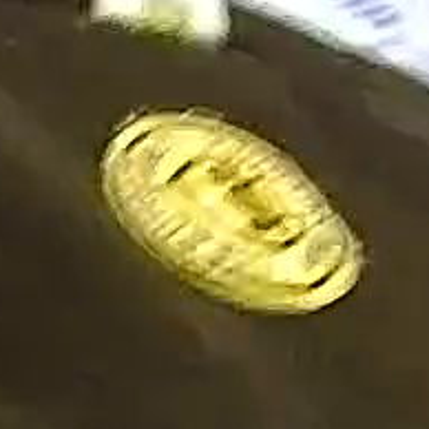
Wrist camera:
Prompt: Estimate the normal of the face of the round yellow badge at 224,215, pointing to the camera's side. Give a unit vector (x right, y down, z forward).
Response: (0.44, -0.73, -0.52)

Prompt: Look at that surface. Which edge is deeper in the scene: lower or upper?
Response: the upper edge

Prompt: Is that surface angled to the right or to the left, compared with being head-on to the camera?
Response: to the right

